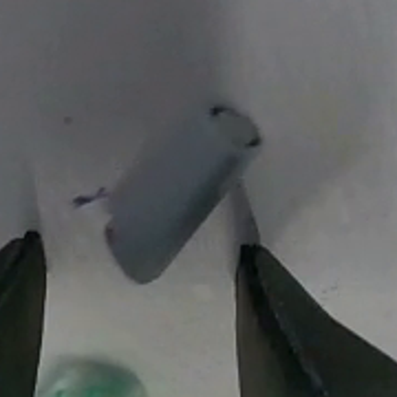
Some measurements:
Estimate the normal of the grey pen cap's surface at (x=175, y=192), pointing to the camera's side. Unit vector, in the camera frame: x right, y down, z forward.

(-0.02, 0.58, -0.81)

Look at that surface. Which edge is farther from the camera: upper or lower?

lower

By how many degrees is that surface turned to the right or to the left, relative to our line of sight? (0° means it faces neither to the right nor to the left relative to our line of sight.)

left by 3 degrees

